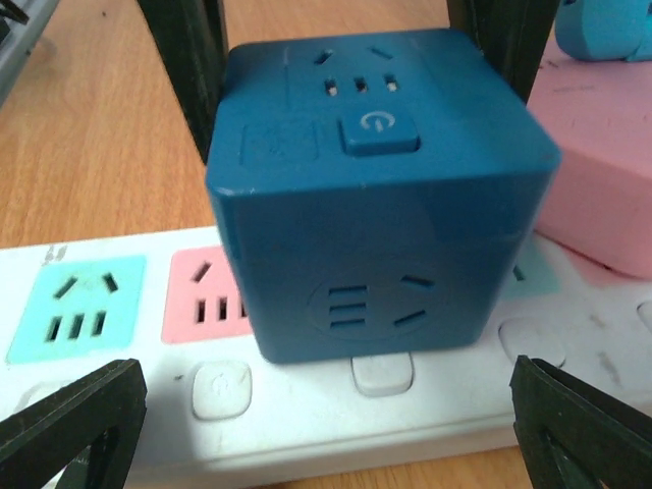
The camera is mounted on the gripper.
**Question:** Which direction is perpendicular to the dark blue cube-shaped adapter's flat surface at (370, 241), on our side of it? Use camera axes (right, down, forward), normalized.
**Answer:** x=0.08, y=0.76, z=-0.65

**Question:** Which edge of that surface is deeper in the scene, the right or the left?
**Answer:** right

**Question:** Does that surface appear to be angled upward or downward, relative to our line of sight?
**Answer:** down

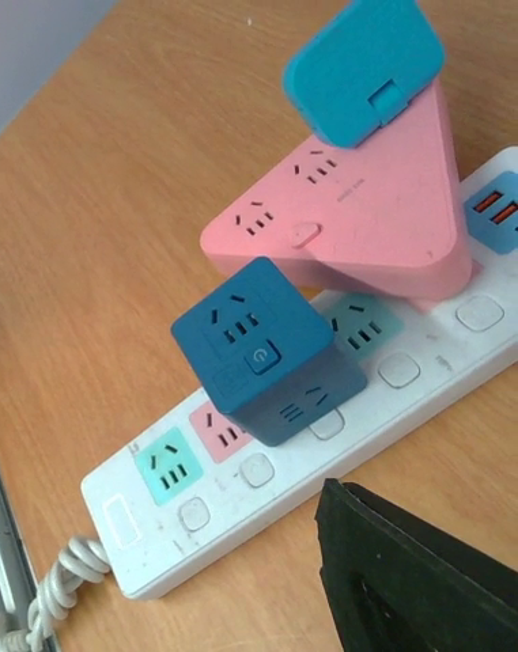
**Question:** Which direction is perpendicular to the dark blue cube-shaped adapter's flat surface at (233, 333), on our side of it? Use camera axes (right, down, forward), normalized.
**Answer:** x=-0.35, y=-0.39, z=-0.85

